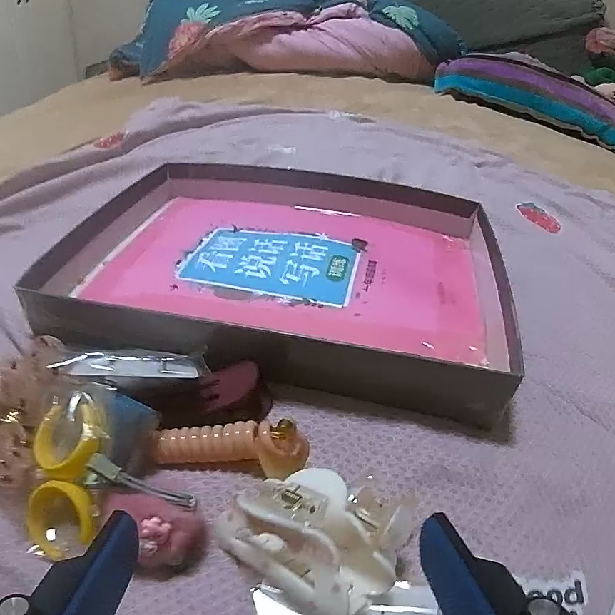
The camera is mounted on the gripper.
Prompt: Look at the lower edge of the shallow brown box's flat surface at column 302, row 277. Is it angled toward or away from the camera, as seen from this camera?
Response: Toward.

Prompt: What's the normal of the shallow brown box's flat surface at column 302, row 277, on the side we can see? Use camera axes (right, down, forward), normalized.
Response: [0.05, -0.79, -0.61]

